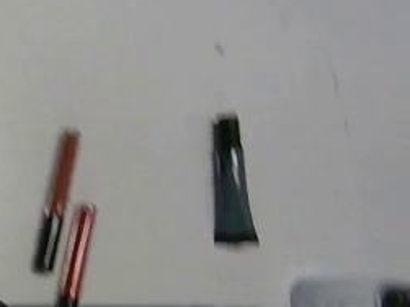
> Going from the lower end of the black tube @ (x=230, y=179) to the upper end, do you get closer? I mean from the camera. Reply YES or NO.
NO
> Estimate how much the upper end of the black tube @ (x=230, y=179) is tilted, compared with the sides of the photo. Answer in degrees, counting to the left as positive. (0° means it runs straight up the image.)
5
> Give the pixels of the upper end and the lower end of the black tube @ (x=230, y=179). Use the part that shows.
(x=224, y=115) and (x=235, y=244)
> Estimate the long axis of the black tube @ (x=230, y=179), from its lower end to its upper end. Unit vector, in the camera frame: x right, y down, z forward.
(-0.06, -0.98, 0.18)
